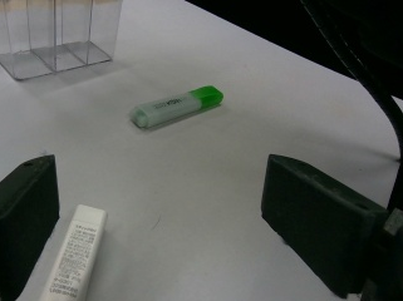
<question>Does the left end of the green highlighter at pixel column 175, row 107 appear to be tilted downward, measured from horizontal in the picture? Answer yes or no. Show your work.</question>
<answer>Ends: left column 131, row 121; right column 222, row 92
Result: yes</answer>
